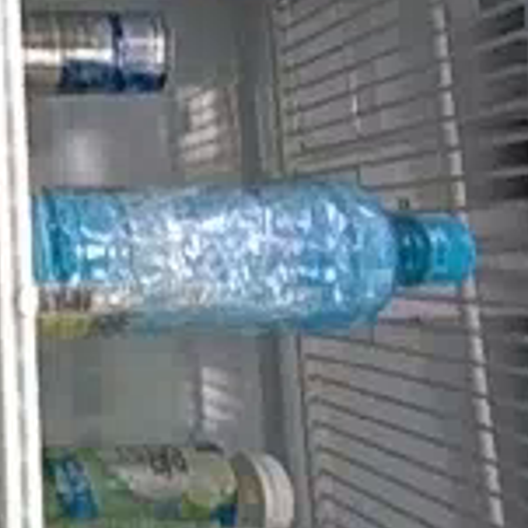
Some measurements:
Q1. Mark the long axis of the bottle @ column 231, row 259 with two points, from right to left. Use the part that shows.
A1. column 475, row 256 and column 33, row 262

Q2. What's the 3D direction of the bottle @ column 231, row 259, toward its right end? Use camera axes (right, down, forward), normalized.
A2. x=0.89, y=-0.04, z=0.45

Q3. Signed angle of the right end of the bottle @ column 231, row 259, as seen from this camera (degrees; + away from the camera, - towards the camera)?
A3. 27

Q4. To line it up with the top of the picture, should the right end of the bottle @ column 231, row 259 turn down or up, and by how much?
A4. Turn it down by 1°.

